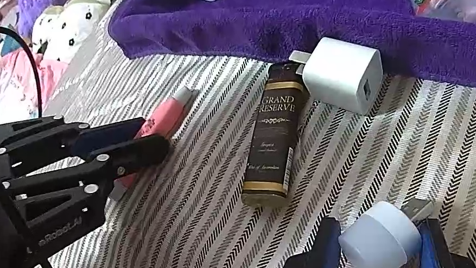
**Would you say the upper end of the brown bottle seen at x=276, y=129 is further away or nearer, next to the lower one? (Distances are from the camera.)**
Further away.

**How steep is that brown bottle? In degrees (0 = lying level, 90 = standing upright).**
1 deg.

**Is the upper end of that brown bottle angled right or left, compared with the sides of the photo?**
Right.

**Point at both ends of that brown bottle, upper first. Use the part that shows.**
x=295, y=51 and x=261, y=208

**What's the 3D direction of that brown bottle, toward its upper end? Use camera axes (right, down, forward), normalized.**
(0.24, -0.87, 0.42)

